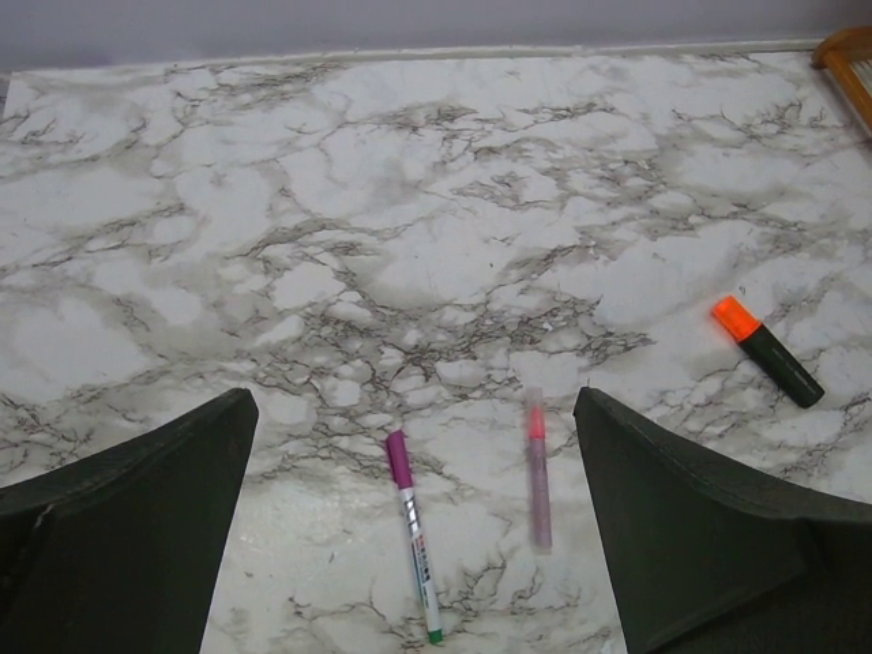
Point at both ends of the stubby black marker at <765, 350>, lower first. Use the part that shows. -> <814, 403> and <720, 302>
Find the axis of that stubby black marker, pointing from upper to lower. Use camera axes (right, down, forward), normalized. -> [0.61, 0.76, -0.22]
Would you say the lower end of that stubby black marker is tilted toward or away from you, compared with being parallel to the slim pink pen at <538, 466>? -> Away from me
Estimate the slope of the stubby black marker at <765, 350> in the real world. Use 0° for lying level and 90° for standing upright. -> 3°
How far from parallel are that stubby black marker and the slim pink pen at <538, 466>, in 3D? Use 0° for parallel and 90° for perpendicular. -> 38°
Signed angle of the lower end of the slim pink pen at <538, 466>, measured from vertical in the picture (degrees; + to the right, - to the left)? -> 3
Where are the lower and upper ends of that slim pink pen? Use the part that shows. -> <543, 548> and <534, 388>
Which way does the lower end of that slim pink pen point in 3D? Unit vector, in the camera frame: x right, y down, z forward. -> [0.00, 0.94, -0.35]
